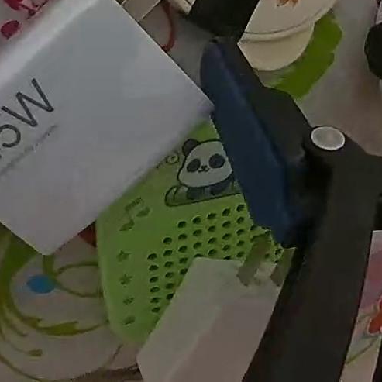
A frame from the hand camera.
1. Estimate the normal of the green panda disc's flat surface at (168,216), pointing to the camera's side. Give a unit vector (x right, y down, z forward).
x=0.33, y=0.43, z=-0.84
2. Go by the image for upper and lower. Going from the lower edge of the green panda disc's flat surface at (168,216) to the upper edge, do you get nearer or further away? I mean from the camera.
Nearer.
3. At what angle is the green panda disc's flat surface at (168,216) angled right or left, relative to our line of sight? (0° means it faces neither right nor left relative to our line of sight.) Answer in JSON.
{"direction": "right", "degrees": 19}
